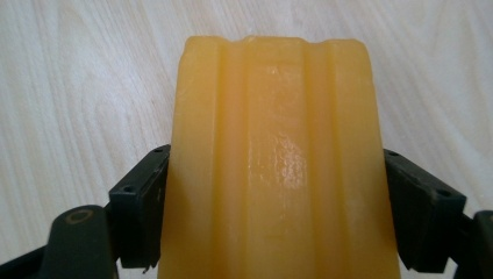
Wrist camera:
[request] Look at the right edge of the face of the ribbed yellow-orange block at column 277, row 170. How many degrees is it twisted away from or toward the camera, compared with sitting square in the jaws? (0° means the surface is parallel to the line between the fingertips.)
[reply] 0°
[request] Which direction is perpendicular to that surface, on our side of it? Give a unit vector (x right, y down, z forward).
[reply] (0.01, -0.23, -0.97)
